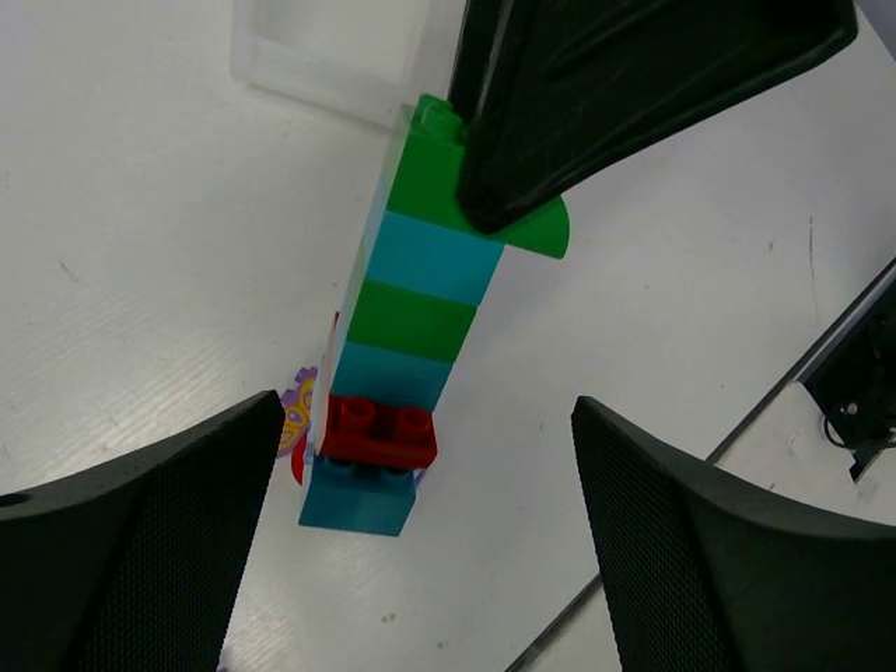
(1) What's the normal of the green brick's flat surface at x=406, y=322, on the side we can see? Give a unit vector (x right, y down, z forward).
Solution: (0.10, 0.56, -0.82)
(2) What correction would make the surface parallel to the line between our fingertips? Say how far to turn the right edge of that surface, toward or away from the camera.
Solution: Turn it 6 degrees toward the camera
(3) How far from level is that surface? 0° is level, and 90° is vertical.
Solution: 42 degrees
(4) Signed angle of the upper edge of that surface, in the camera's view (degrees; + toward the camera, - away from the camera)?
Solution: 33
